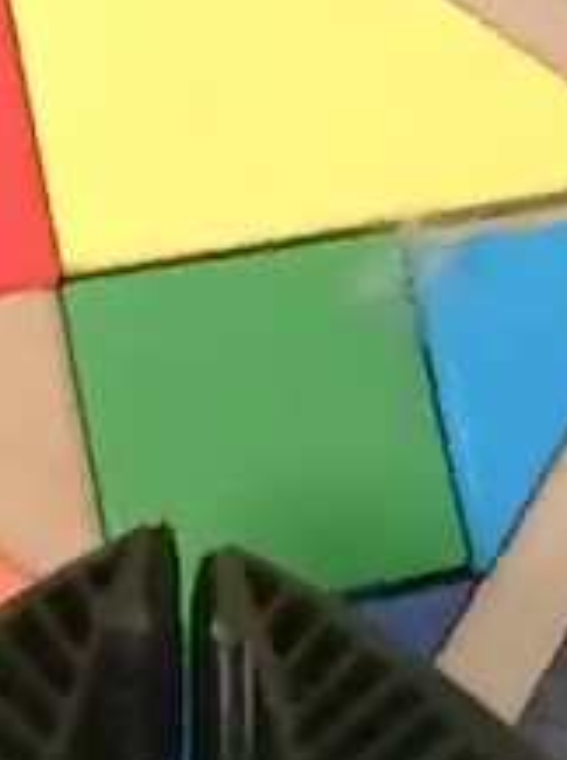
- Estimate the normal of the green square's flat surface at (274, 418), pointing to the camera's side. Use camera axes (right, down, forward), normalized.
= [0.19, -0.14, -0.97]
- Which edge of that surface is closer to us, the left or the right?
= Left
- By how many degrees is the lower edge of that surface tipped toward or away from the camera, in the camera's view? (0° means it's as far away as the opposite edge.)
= Toward by 7°
